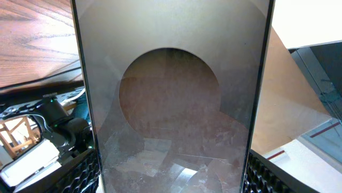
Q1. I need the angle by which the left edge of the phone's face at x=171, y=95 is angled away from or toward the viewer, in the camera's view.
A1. 3° away from the viewer

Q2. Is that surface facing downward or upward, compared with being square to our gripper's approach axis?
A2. upward

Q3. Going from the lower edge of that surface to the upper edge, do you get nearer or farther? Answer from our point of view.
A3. nearer

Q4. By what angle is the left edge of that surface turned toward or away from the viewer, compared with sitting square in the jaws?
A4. 2° away from the viewer

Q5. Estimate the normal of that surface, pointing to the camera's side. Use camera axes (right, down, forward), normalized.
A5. x=-0.05, y=0.30, z=-0.95

